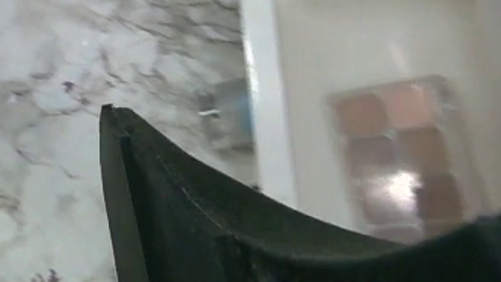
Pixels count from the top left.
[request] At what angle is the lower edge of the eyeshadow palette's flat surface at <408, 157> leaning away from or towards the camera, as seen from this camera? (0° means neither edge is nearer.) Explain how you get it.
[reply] Normal (right, down, forward): [-0.08, -0.10, -0.99]
Result: 5° towards the camera.
